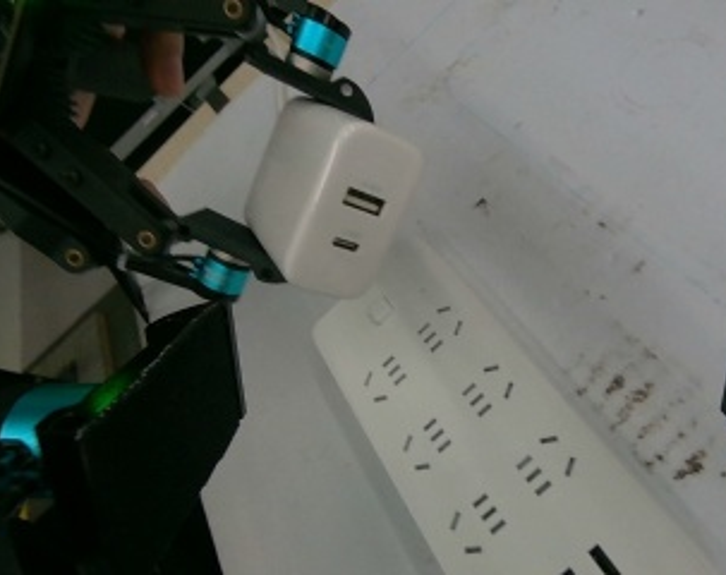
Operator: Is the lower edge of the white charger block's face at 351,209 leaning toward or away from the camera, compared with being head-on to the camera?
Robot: away
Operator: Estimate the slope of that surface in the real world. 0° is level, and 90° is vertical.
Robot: 70°
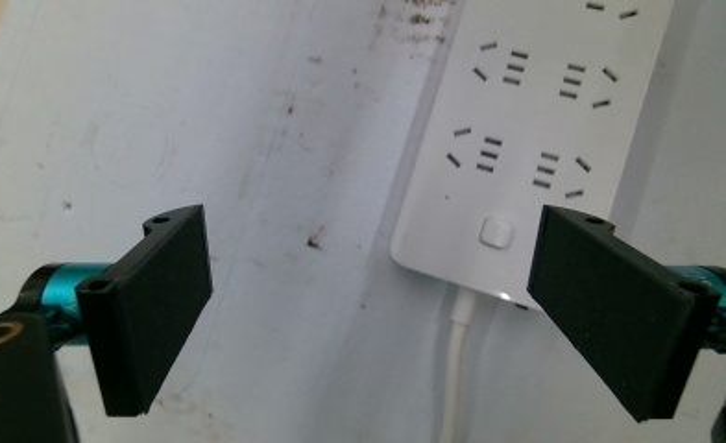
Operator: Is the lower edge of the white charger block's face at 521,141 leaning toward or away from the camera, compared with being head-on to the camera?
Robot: toward
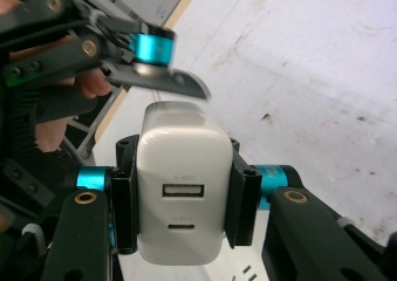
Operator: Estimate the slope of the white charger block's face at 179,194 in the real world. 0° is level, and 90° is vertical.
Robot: 66°
